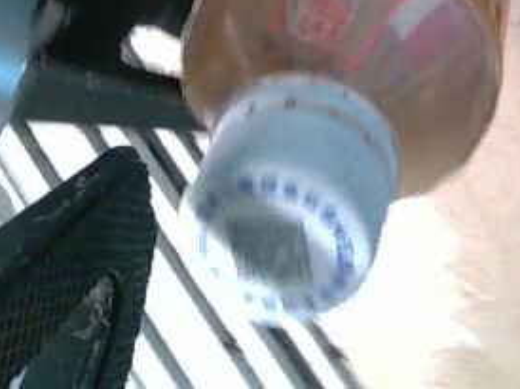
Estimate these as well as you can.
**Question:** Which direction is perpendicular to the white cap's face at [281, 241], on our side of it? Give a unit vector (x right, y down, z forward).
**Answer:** (-0.28, 0.58, -0.77)

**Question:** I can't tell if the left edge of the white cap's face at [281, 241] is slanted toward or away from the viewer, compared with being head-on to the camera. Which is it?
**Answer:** away

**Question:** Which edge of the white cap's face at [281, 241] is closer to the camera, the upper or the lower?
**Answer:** upper

